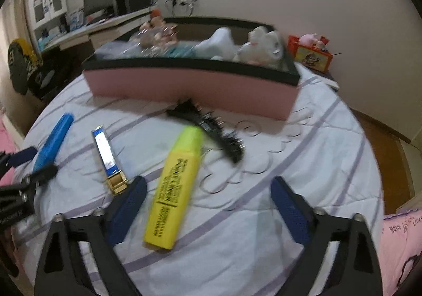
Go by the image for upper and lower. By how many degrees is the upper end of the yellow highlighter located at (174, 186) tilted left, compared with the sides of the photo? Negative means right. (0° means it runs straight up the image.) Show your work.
Ends: upper (194, 126); lower (157, 246)
Result: -17
